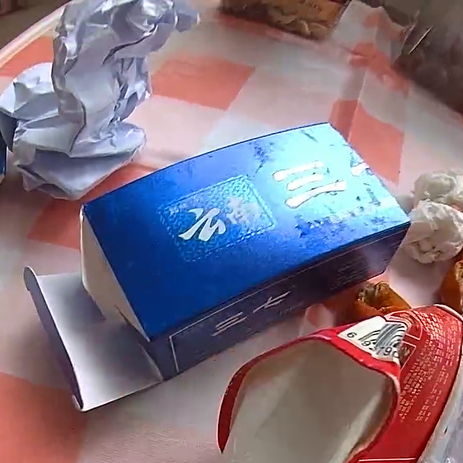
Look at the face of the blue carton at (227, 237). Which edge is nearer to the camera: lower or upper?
Lower.
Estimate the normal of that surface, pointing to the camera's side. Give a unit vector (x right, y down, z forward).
x=0.12, y=-0.51, z=-0.85
